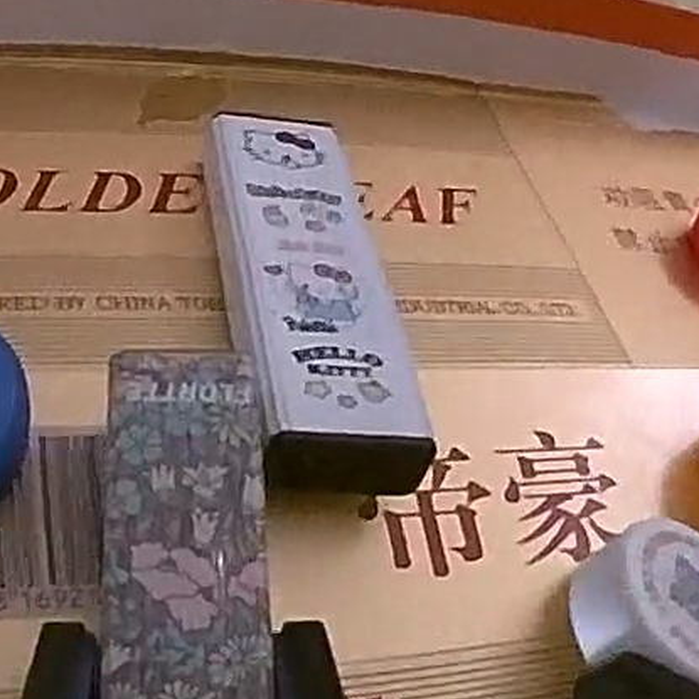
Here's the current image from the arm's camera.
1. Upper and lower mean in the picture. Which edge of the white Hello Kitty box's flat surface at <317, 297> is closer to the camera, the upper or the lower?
lower
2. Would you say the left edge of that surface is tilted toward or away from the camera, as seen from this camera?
toward
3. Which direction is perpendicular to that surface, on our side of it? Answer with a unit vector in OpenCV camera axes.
(0.29, -0.69, -0.66)
